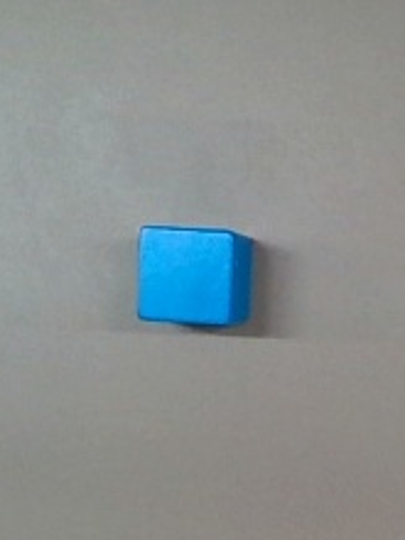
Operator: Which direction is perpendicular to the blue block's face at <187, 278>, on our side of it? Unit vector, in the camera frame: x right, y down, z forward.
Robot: (-0.23, -0.03, -0.97)
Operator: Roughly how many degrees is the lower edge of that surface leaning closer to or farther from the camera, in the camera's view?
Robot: 1° closer
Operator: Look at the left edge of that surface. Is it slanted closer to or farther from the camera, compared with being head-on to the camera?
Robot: Farther
